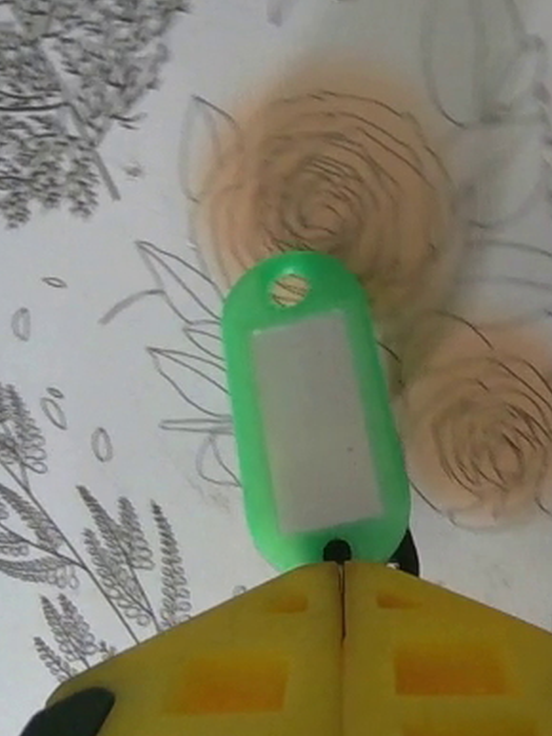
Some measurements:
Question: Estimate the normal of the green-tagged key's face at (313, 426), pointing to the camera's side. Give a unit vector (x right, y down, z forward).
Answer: [-0.17, -0.18, -0.97]

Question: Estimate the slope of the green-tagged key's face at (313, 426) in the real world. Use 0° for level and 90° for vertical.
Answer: 20 degrees

